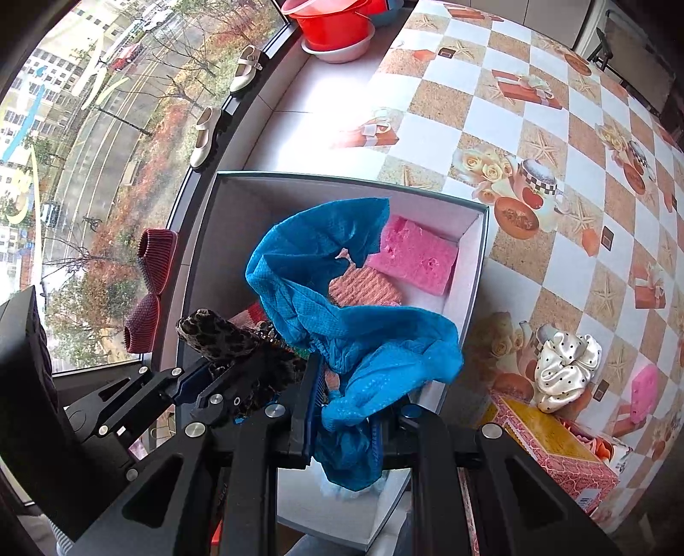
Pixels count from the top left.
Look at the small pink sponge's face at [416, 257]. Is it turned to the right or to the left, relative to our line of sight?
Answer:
to the right
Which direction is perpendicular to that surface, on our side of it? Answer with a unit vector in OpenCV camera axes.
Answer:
[0.09, -0.01, -1.00]
